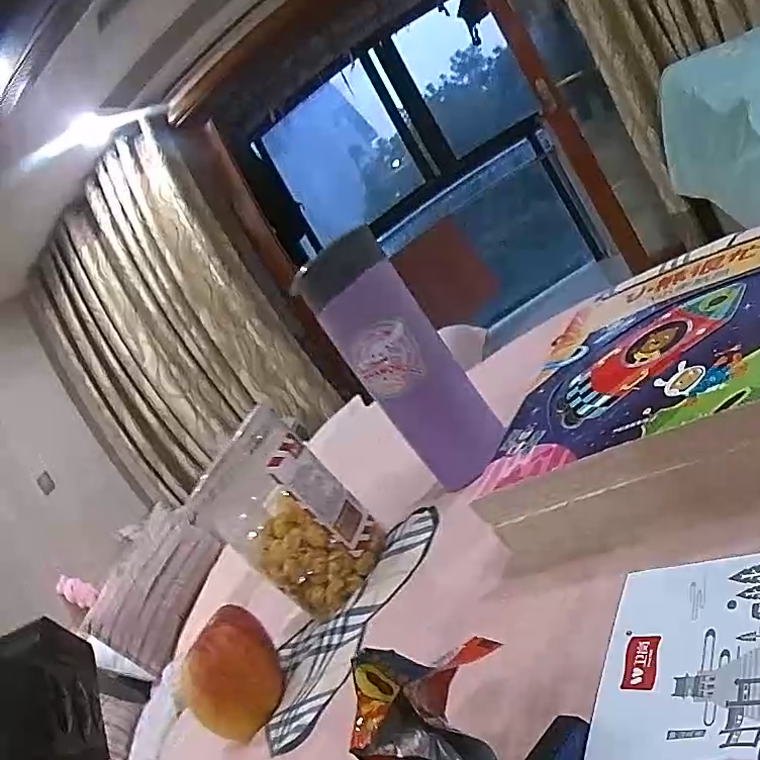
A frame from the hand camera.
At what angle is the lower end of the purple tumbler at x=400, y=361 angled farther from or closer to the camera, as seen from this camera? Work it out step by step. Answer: Ends: lower x=481, y=472; upper x=327, y=246
Axis, upper to lower (right, down, forward): x=0.62, y=0.78, z=0.08
Result: farther from the camera by 4°
